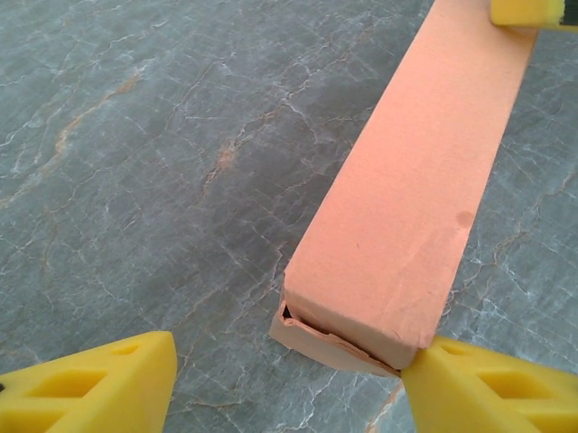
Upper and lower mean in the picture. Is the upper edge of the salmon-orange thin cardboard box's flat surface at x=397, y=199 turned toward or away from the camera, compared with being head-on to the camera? away
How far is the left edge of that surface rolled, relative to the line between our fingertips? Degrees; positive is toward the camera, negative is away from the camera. 0
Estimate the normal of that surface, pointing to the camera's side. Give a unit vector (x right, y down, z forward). (-0.02, -0.46, -0.89)
